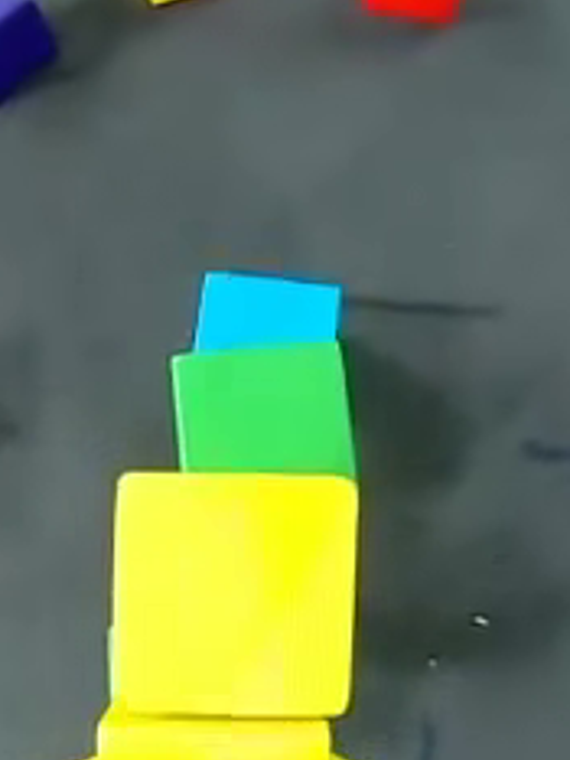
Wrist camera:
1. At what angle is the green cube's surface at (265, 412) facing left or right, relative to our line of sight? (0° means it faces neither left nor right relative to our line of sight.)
left by 1°
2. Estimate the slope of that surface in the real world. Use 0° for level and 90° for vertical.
1°
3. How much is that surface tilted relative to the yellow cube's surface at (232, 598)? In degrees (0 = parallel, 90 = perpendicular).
2°
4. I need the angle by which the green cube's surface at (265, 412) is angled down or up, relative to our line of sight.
up by 11°
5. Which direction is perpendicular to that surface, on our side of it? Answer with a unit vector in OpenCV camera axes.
(0.01, -0.24, -0.97)
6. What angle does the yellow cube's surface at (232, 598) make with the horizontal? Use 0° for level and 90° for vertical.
2°
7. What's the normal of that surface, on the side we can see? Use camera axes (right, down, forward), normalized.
(0.04, -0.23, -0.97)
